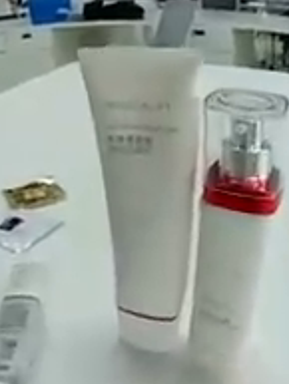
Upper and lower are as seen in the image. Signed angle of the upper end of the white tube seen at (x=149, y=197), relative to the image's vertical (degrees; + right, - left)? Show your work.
Ends: upper (x=136, y=45); lower (x=150, y=351)
Result: -3
